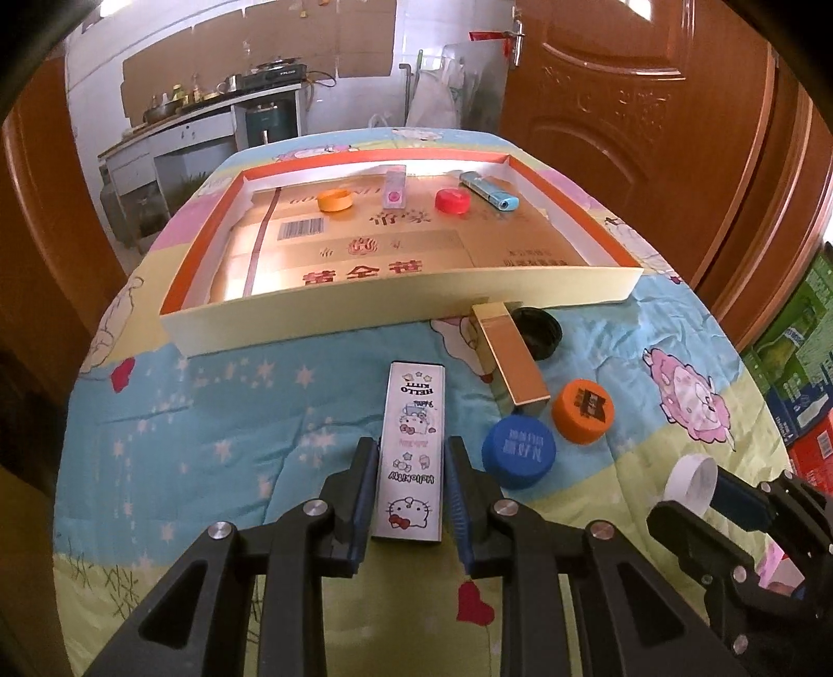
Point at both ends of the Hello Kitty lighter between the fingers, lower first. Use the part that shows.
column 405, row 541 and column 414, row 361

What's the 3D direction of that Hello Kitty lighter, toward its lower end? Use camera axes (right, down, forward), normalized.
(-0.04, 0.78, -0.63)

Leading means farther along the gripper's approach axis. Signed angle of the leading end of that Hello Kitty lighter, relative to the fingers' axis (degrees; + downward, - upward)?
-40

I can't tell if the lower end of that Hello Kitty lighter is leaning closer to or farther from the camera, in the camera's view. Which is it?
Closer.

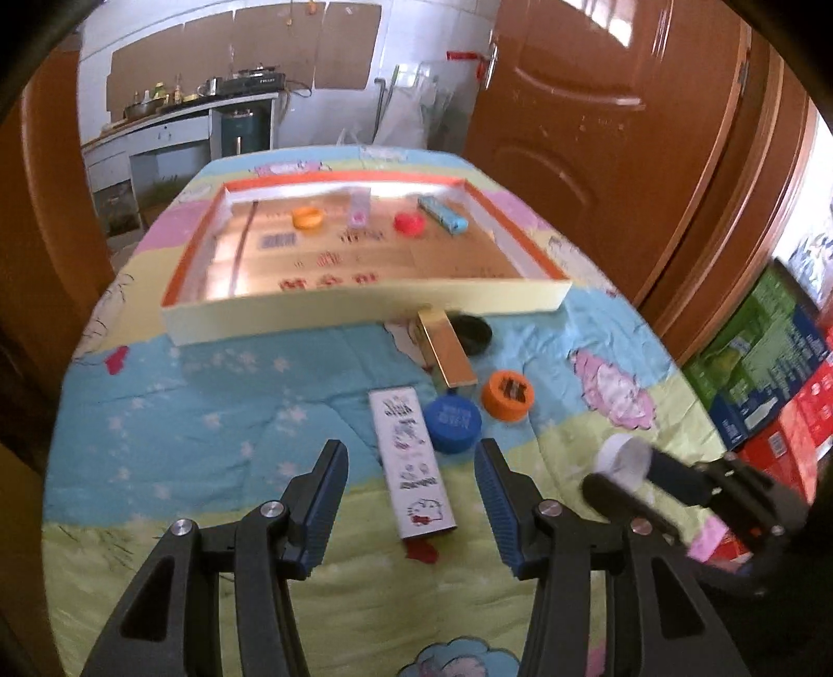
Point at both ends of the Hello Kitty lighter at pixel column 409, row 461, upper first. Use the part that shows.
column 393, row 386 and column 426, row 535

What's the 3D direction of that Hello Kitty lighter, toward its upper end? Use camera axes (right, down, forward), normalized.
(-0.21, -0.72, 0.66)

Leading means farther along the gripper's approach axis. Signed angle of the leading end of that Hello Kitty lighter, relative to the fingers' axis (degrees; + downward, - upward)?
-37

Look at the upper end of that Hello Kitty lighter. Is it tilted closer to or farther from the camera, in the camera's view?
Farther.

